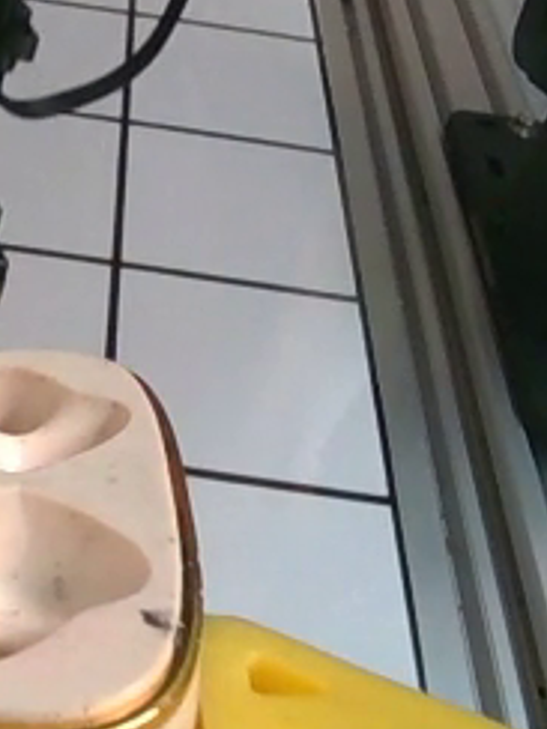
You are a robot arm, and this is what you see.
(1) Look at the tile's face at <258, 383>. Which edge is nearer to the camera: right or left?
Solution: the left edge
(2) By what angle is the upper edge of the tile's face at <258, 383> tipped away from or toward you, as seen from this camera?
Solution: 43 degrees away from me
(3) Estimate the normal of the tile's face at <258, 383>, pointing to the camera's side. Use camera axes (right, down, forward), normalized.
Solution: [0.25, -0.68, -0.69]
